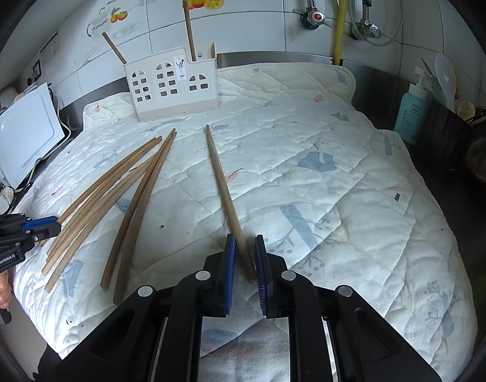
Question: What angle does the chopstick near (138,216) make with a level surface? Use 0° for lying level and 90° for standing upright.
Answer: 1°.

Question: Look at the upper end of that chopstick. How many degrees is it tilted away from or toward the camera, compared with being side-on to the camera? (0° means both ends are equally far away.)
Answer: 44° away from the camera.

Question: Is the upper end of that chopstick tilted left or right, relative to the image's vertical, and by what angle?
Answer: 19° right.

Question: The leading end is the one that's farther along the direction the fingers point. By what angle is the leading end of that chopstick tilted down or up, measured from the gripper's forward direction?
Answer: 30° up.

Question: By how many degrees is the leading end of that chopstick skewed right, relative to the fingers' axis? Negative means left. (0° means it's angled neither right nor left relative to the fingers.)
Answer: -5

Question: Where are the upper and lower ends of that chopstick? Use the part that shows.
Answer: (175,131) and (117,304)

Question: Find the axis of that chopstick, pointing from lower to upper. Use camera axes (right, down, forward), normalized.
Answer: (-0.07, -0.69, 0.72)

